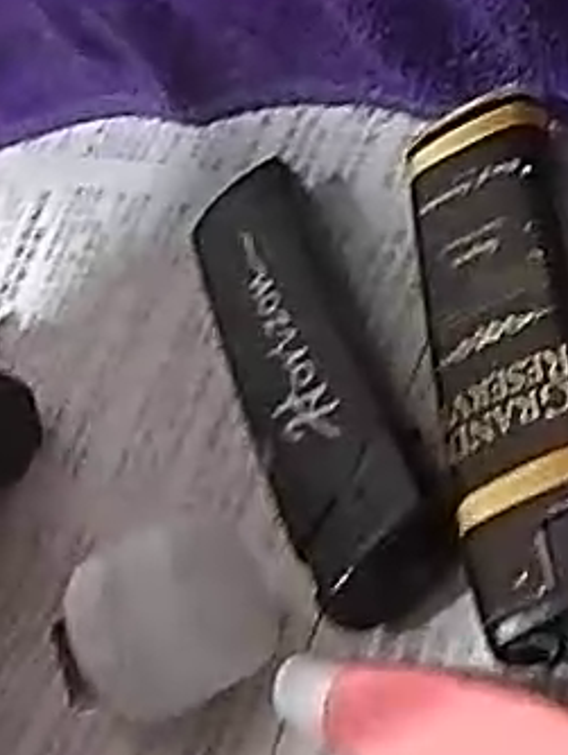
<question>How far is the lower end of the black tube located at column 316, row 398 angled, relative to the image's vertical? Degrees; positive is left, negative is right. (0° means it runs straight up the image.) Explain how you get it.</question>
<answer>Ends: lower column 412, row 618; upper column 235, row 171
Result: -22</answer>
